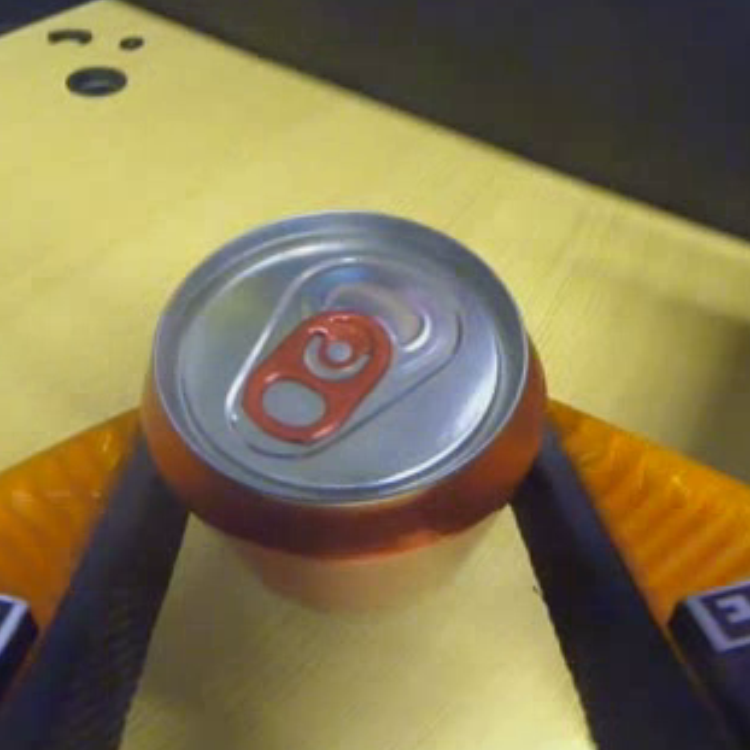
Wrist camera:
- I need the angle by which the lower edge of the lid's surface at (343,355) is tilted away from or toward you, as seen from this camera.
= 24 deg toward
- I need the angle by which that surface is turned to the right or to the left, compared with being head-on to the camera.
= 4 deg left
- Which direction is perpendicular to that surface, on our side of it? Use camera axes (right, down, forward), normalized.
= (-0.04, -0.38, -0.92)
